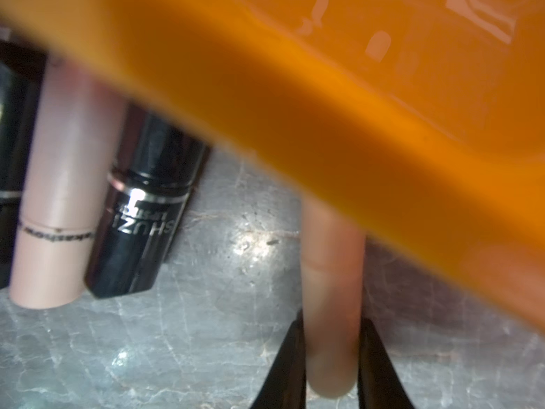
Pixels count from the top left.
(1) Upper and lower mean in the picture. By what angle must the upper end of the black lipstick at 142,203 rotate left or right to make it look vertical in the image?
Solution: turn it left by 17 degrees
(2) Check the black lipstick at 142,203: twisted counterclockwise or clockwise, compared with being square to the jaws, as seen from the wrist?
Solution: clockwise
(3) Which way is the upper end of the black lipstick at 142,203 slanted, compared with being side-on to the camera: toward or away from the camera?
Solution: toward the camera
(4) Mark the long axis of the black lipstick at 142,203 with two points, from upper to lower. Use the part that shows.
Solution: 168,118 and 113,297
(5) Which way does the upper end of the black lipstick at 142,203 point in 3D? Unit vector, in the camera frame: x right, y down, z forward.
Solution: (0.39, -0.86, -0.32)
